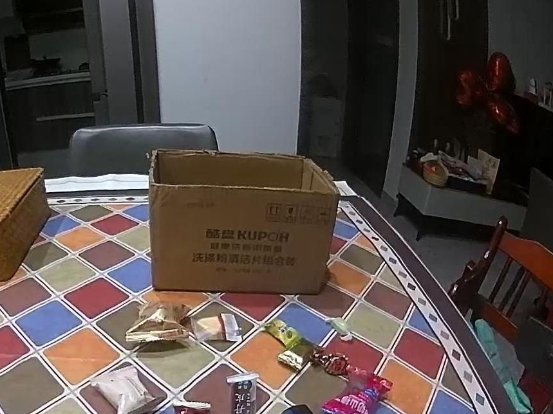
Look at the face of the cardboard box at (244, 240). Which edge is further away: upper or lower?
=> lower
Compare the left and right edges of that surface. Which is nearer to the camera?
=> left
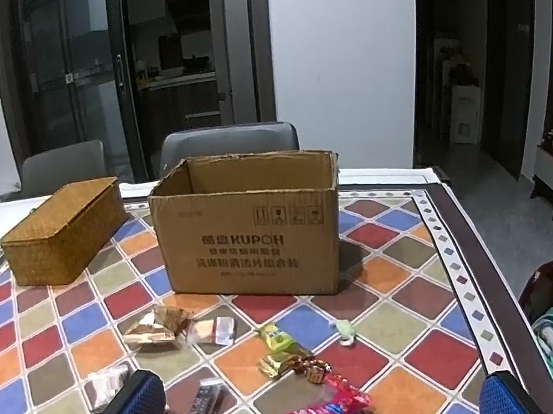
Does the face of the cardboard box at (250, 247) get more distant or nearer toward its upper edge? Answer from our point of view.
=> nearer
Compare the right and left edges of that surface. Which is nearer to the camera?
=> right
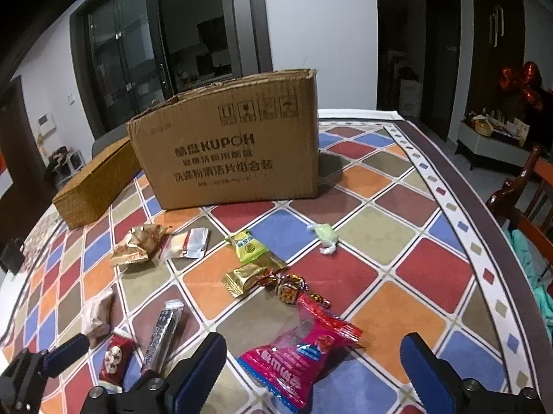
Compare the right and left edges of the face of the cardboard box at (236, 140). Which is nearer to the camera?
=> right
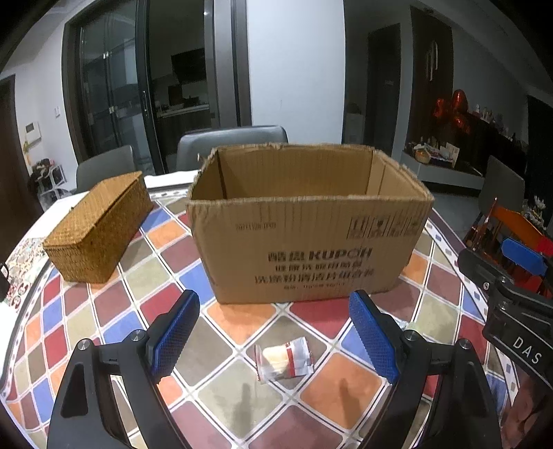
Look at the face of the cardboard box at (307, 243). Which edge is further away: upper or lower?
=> lower
